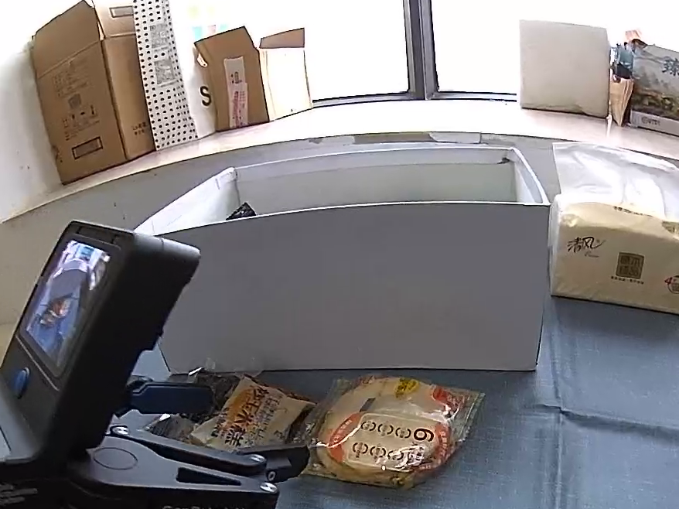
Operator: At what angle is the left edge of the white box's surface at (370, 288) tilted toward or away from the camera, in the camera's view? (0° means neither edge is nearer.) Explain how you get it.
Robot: Normal (right, down, forward): (-0.20, 0.39, -0.90)
Result: away from the camera by 9°
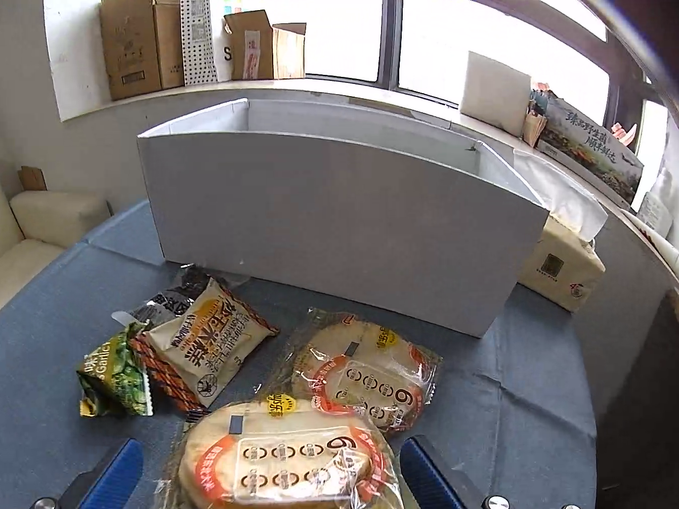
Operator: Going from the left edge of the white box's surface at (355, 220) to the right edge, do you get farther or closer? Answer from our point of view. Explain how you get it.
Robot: Normal (right, down, forward): (-0.17, 0.53, -0.83)
Result: closer
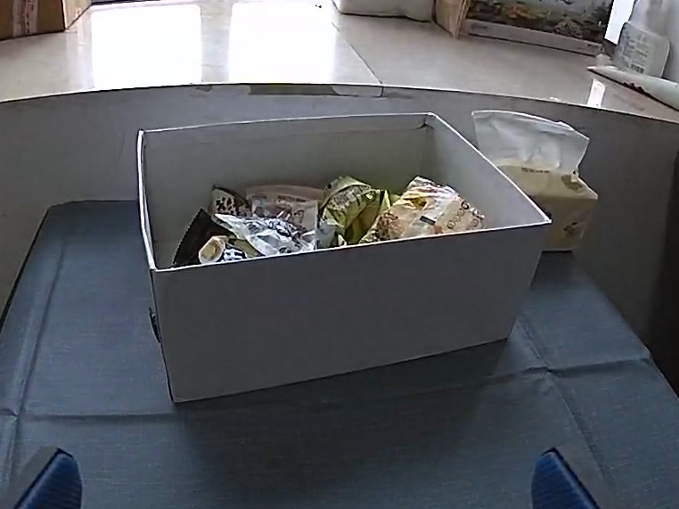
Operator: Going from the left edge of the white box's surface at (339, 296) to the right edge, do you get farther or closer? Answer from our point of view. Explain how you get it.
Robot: Normal (right, down, forward): (0.33, 0.58, -0.75)
Result: farther
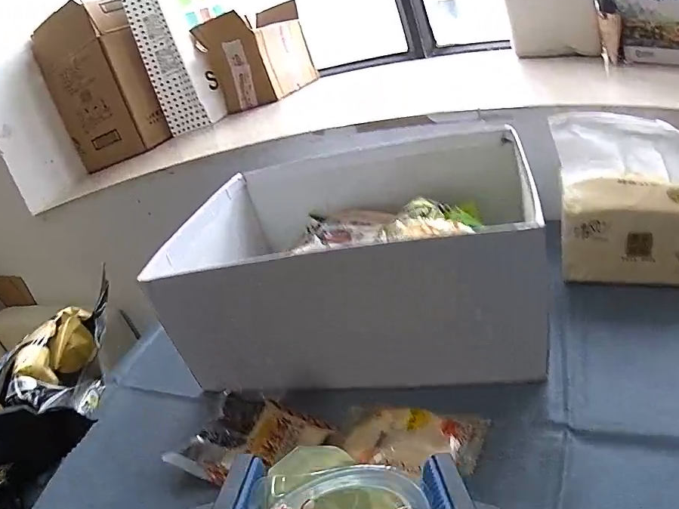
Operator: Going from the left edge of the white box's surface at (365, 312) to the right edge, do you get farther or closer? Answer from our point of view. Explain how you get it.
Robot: Normal (right, down, forward): (-0.22, 0.51, -0.83)
Result: closer
